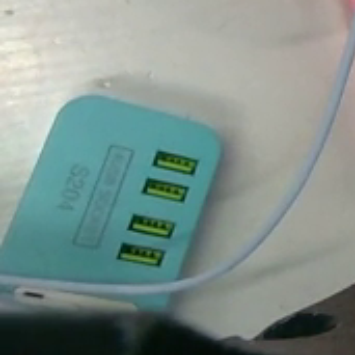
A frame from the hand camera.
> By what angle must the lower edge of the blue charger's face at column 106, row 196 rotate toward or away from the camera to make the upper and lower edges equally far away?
0 degrees
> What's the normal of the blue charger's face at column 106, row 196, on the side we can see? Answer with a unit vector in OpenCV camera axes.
x=0.04, y=-0.02, z=-1.00
